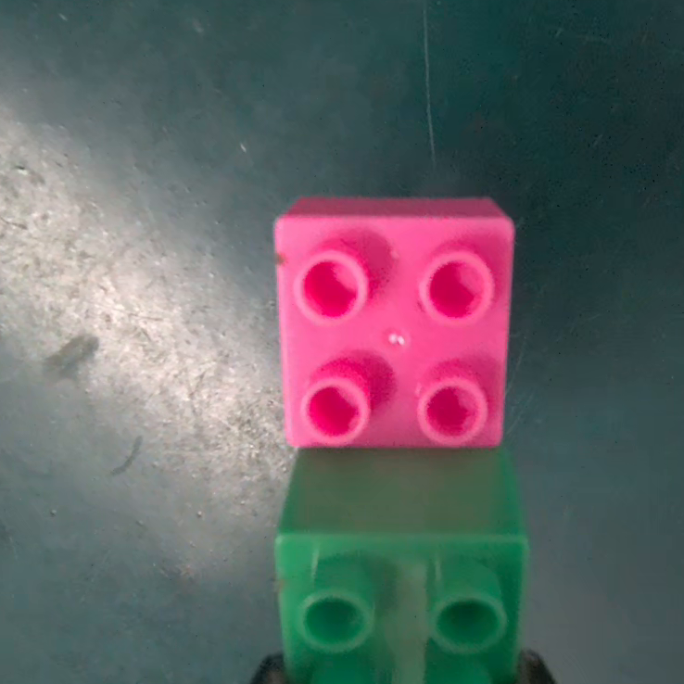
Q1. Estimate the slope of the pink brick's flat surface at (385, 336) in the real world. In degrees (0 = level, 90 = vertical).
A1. 4 deg

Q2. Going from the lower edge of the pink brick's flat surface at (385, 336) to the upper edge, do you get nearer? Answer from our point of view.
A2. yep

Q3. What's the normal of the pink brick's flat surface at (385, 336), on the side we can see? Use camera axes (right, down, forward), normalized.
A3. (-0.05, 0.25, -0.97)

